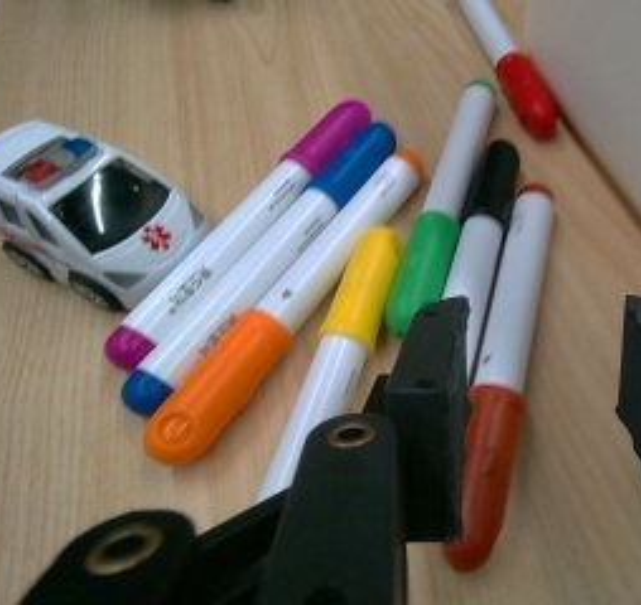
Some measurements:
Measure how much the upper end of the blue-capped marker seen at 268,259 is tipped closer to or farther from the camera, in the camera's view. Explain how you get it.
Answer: Ends: upper 391,128; lower 128,407
Axis, lower to upper (right, down, forward): x=0.57, y=-0.73, z=0.38
Result: 25° farther from the camera
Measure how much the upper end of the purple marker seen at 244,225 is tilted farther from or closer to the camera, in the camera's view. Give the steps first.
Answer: Ends: upper 362,101; lower 113,363
Axis, lower to upper (right, down, forward): x=0.54, y=-0.75, z=0.39
Result: 27° farther from the camera
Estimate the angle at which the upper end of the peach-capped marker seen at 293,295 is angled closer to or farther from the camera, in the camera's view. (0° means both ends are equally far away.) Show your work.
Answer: Ends: upper 412,152; lower 158,460
Axis, lower to upper (right, down, forward): x=0.55, y=-0.73, z=0.41
Result: 26° farther from the camera
